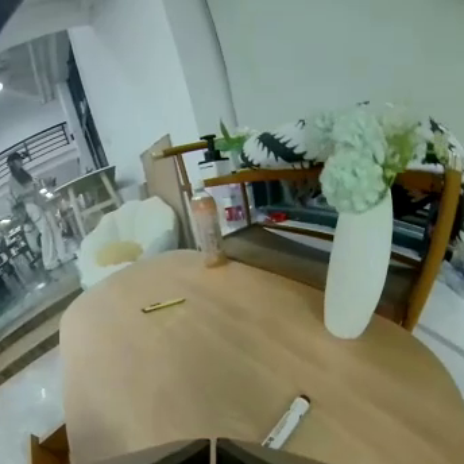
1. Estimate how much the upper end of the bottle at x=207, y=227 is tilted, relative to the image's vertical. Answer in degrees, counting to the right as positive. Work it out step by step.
Ends: upper x=198, y=185; lower x=215, y=266
Result: -12
